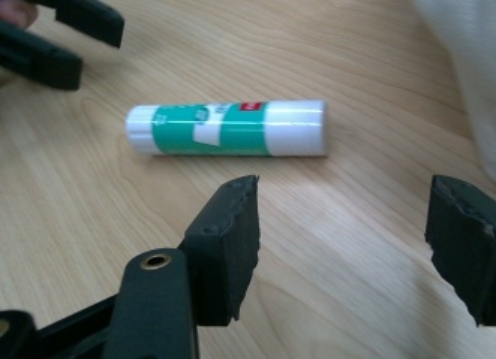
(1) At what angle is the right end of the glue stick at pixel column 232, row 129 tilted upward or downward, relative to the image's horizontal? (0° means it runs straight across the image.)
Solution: 0°
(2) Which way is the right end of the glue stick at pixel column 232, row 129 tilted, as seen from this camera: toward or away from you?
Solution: toward
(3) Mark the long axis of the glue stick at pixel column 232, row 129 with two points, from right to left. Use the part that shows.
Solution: column 325, row 129 and column 126, row 130
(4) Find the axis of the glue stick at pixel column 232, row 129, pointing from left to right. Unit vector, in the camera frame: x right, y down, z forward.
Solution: x=0.93, y=0.02, z=-0.37
